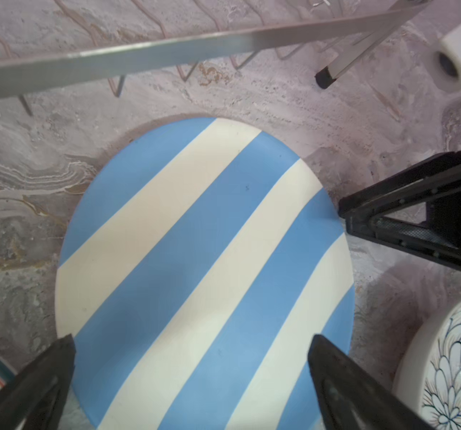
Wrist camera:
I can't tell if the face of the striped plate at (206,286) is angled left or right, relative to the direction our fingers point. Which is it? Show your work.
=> Normal (right, down, forward): (0.48, -0.16, -0.86)
Fingers: (-0.15, -0.46, 0.87)
Result: right
